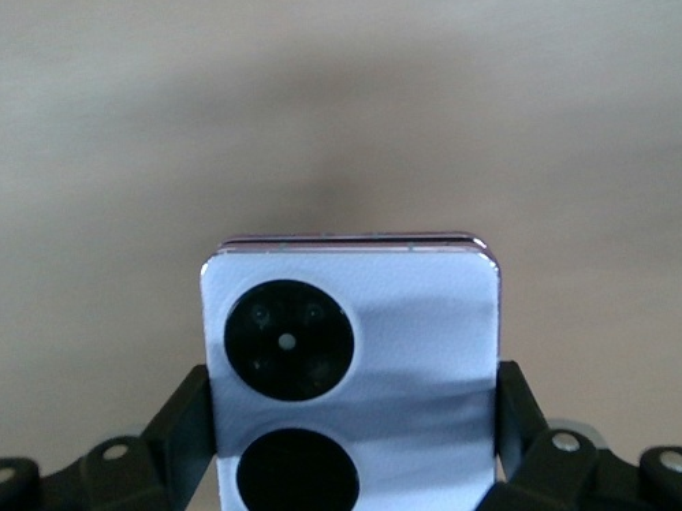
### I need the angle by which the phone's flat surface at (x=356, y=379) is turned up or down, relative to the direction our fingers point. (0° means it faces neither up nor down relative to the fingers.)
2 degrees down

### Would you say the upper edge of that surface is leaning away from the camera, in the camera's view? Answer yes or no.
no

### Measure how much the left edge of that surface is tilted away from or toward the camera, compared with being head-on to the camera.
5 degrees away

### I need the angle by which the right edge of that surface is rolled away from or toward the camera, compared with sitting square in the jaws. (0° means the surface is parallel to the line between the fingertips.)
1 degree toward

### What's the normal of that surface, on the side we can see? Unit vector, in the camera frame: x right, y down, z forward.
x=-0.11, y=0.27, z=-0.96

